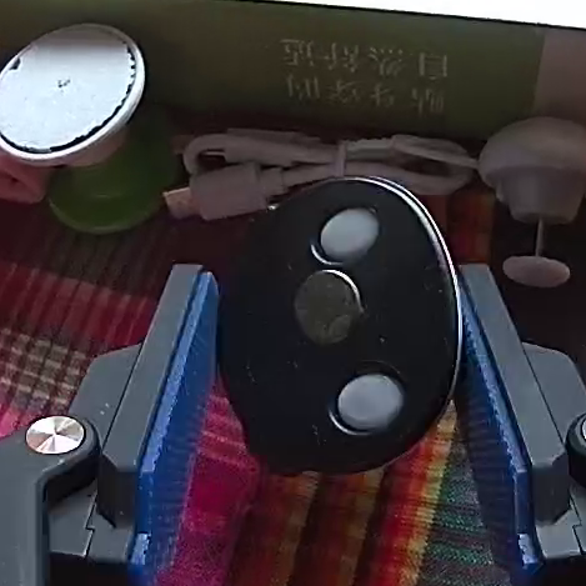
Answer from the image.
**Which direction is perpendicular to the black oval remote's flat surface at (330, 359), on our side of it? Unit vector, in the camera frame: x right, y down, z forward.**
x=-0.34, y=-0.02, z=-0.94

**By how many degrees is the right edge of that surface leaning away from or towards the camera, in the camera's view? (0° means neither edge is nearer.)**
towards the camera by 17°

